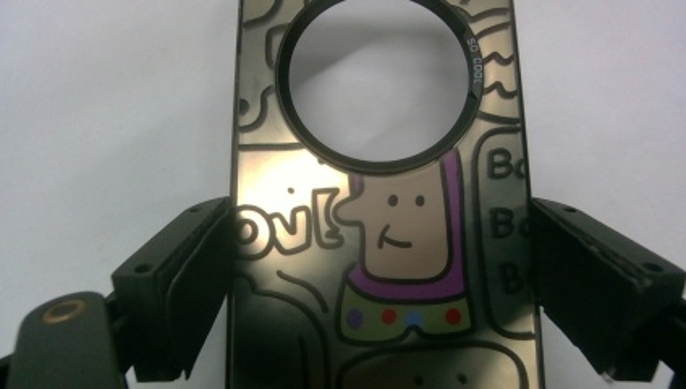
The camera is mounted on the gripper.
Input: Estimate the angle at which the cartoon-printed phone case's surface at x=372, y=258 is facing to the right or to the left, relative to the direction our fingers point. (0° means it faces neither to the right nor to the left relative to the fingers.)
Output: to the right by 1 degree
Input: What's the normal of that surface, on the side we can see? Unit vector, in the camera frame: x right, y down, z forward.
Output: x=0.01, y=-0.12, z=-0.99
